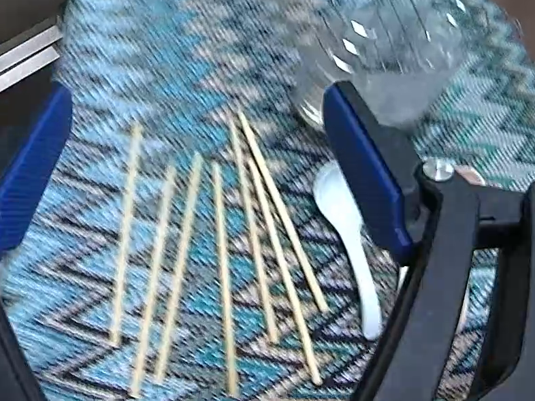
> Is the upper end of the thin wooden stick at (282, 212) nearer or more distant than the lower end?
More distant.
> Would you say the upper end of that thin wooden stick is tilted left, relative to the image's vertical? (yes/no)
Yes.
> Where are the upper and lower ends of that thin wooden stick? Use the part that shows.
(239, 110) and (326, 312)
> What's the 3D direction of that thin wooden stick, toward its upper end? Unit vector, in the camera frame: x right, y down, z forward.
(-0.36, -0.88, 0.30)
